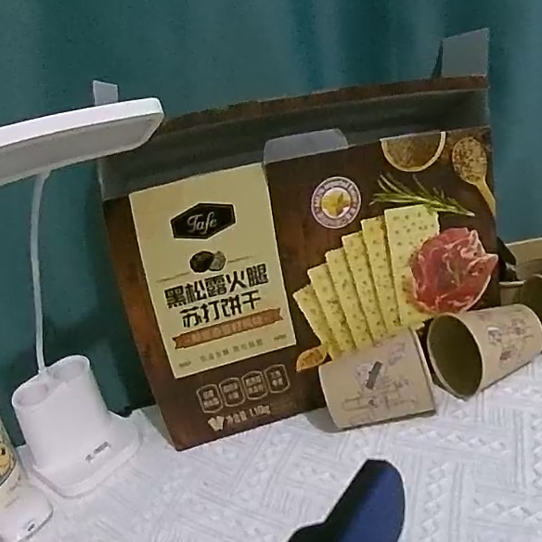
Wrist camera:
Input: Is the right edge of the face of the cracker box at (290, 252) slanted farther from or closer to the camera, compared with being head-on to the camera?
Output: farther
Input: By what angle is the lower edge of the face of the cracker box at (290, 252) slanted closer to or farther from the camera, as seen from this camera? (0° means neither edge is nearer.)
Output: farther by 13 degrees
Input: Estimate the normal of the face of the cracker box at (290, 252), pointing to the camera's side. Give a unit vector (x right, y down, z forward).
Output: [0.12, 0.25, -0.96]
